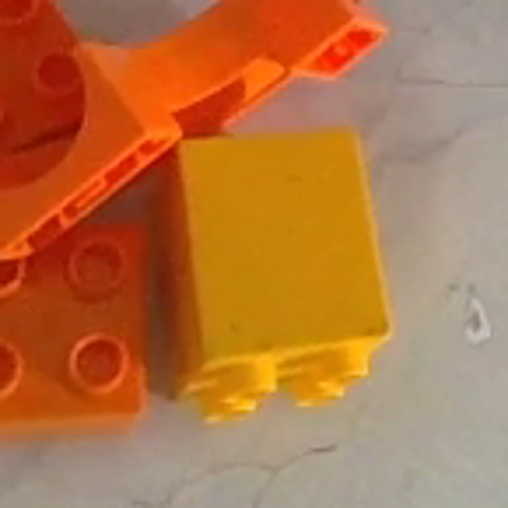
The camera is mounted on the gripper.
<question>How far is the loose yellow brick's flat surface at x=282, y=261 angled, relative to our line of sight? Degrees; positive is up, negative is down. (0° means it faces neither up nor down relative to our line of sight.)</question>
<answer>16</answer>
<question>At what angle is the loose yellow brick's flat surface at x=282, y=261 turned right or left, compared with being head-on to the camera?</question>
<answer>13 degrees right.</answer>
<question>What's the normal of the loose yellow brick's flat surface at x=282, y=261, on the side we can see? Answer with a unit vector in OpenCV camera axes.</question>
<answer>[0.20, -0.27, -0.94]</answer>
